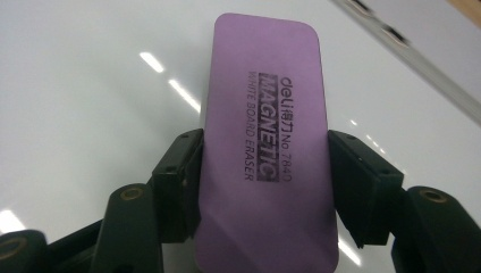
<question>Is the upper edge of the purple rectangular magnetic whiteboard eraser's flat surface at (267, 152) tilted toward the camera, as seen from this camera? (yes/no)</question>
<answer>no</answer>
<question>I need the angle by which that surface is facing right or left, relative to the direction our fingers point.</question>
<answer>right by 5°</answer>
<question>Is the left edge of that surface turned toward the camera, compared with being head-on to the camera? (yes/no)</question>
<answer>yes</answer>
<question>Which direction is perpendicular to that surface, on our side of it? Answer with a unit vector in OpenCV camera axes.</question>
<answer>(0.08, -0.26, -0.96)</answer>
